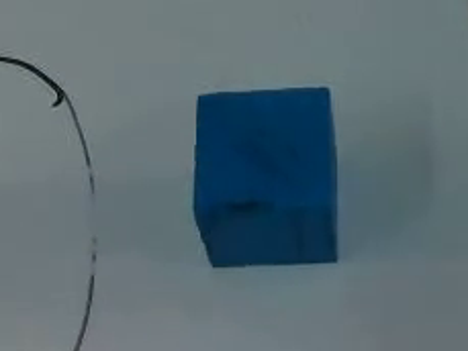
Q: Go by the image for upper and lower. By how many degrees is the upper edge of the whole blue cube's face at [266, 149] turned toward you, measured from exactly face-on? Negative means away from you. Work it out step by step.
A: Normal (right, down, forward): [-0.13, -0.44, -0.89]
Result: -28
